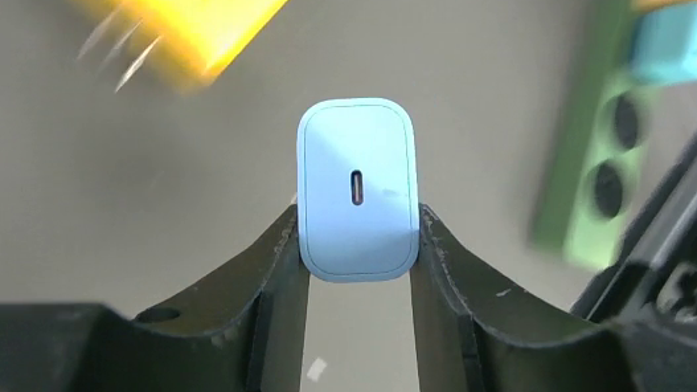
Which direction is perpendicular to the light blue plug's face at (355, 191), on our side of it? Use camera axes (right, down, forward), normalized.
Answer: x=0.07, y=-0.05, z=-1.00
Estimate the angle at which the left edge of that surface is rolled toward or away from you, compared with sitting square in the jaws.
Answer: 6 deg toward
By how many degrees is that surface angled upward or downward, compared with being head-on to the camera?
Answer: 3 deg up
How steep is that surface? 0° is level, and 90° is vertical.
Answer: 26 deg
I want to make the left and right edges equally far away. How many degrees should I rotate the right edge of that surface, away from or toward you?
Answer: turn it 5 deg toward me
